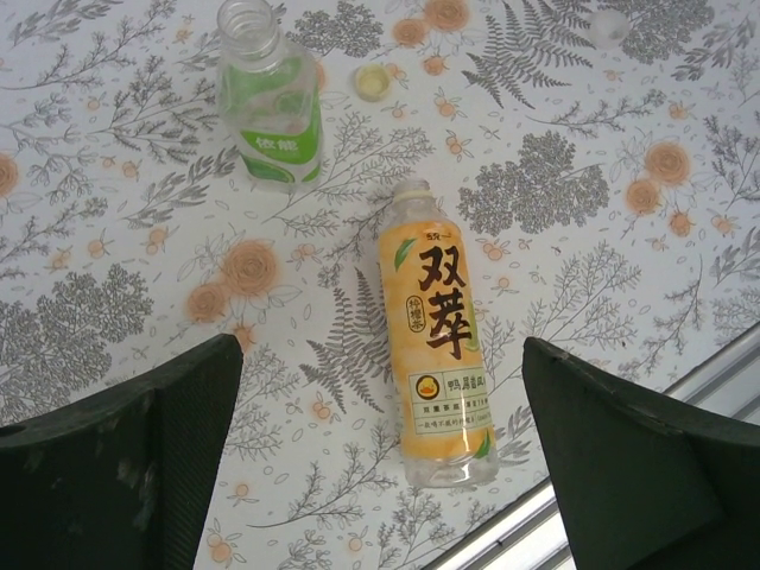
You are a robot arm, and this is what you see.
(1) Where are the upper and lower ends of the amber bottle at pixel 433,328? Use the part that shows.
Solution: 407,181 and 461,486
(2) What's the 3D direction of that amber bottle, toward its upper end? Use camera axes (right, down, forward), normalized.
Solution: [-0.15, -0.97, 0.20]
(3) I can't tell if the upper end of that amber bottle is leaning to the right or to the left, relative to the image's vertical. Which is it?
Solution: Left
